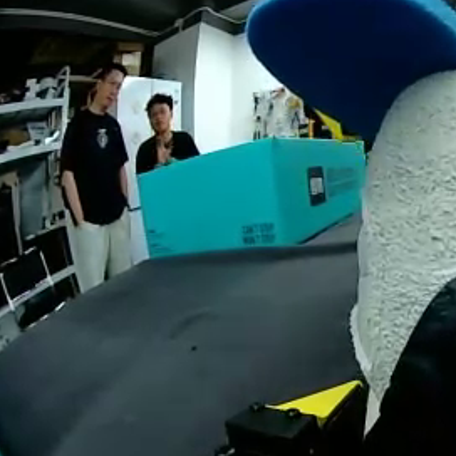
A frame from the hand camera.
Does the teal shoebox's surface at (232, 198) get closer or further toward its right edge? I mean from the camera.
closer
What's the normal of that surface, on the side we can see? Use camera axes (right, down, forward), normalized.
x=-0.63, y=0.22, z=-0.75
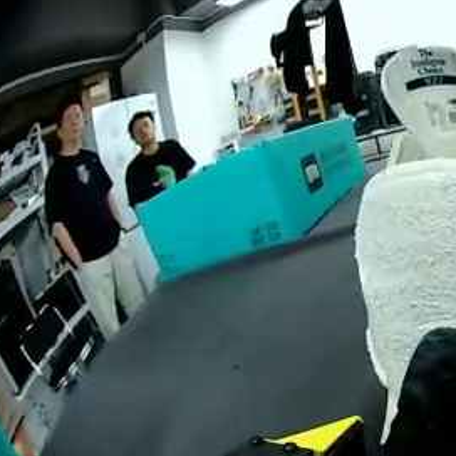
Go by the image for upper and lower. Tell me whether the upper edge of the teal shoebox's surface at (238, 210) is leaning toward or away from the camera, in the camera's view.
toward the camera
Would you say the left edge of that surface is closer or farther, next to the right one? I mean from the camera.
farther
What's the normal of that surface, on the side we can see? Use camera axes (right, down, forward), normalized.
x=-0.56, y=0.39, z=-0.74
